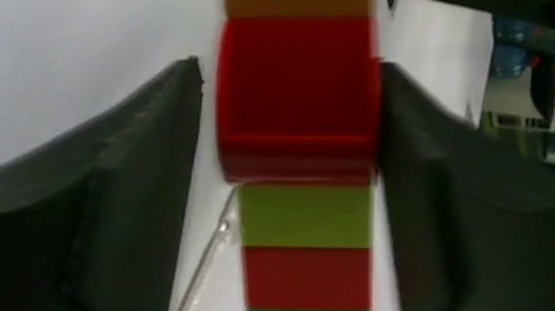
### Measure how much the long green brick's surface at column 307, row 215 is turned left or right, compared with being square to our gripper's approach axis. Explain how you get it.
Normal (right, down, forward): x=-0.11, y=0.51, z=-0.85
Fingers: x=0.02, y=-0.90, z=0.44
Result: 5 deg left

